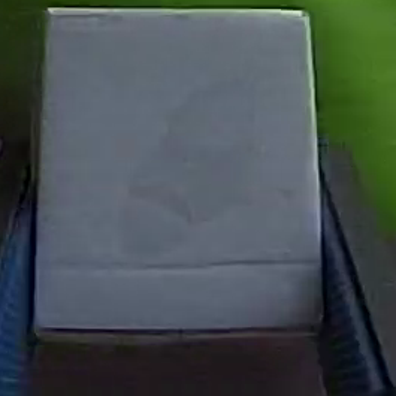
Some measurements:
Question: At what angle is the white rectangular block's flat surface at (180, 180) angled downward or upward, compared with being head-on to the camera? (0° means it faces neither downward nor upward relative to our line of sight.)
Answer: 19 deg upward

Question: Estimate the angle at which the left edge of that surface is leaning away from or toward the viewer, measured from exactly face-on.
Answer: 3 deg toward the viewer

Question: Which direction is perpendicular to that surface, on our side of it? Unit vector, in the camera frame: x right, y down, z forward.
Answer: [0.07, -0.30, -0.95]

